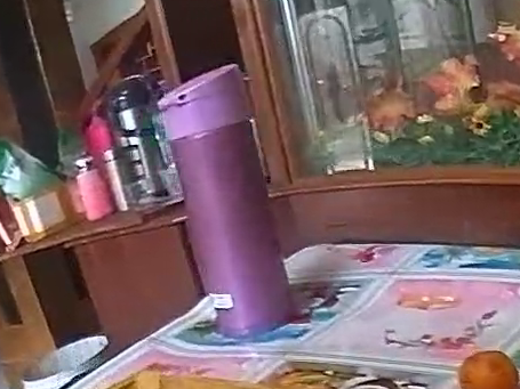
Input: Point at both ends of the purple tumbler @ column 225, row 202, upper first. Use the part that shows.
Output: column 198, row 72 and column 255, row 335
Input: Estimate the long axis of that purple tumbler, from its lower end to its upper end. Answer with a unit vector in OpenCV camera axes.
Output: [-0.20, -0.97, -0.12]
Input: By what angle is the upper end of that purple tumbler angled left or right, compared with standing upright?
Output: 1° right.
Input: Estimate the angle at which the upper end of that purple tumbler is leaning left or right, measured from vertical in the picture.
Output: 12° left.
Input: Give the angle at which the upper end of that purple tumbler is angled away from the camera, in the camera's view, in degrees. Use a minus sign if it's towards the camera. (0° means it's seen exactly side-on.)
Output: -7
